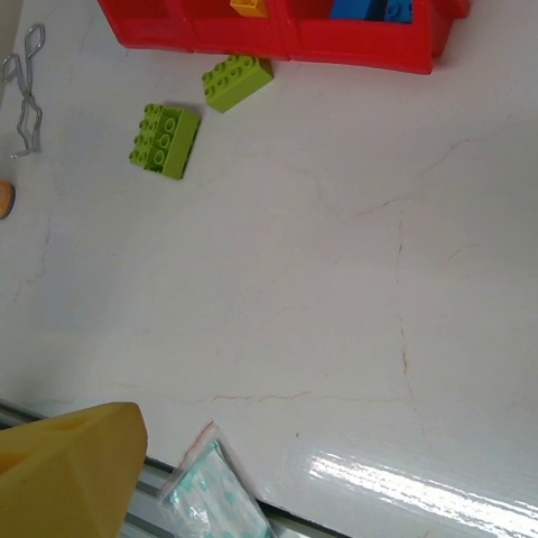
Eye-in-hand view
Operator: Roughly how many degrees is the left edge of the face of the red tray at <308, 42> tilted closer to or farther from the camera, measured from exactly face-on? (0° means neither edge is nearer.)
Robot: farther from the camera by 41°
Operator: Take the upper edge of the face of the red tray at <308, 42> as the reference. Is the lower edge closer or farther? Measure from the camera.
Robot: farther
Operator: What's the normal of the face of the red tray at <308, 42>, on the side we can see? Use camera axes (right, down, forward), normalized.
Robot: x=-0.66, y=0.61, z=-0.44
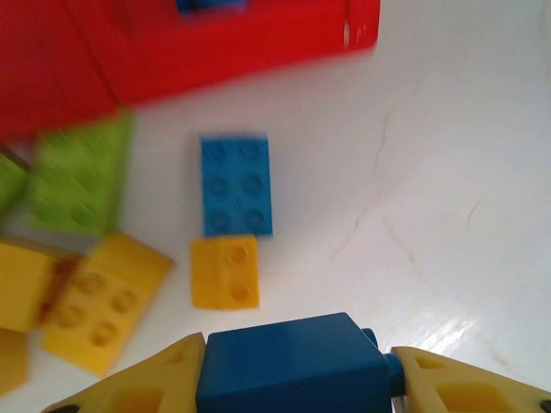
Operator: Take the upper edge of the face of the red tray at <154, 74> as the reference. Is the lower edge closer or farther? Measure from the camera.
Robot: farther
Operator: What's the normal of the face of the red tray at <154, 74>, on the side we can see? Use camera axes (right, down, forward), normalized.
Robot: x=0.29, y=0.69, z=-0.66
